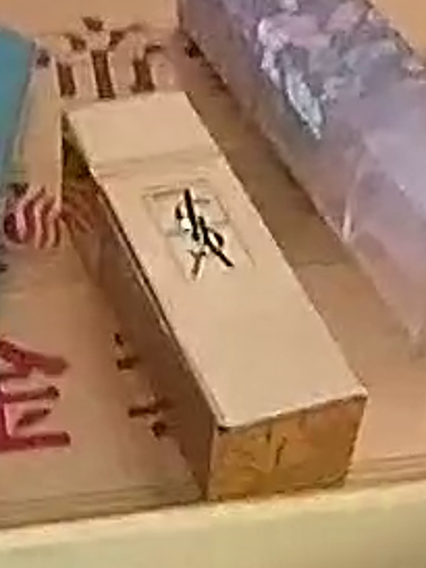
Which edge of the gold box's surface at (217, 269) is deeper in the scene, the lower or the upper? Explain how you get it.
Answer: Normal (right, down, forward): (0.07, -0.70, -0.72)
Result: Upper
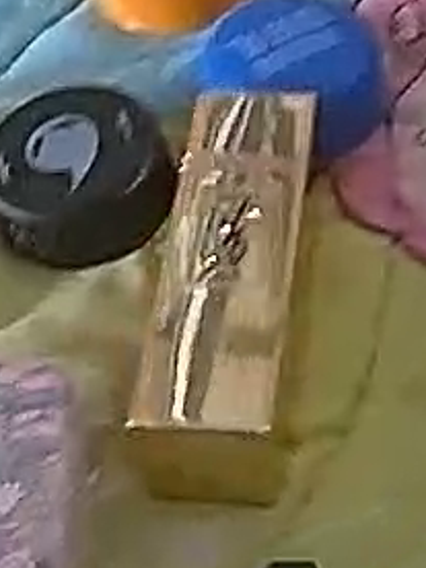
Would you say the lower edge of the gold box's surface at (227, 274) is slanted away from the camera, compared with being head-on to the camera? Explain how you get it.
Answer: Normal (right, down, forward): (-0.12, -0.59, -0.80)
Result: No
